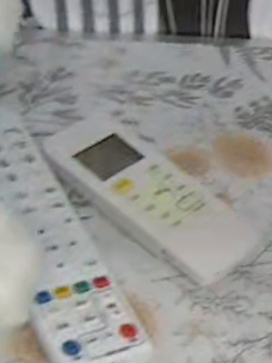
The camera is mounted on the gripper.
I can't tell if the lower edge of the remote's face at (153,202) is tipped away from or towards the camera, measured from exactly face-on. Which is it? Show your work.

Normal (right, down, forward): (0.08, -0.74, -0.66)
Result: towards

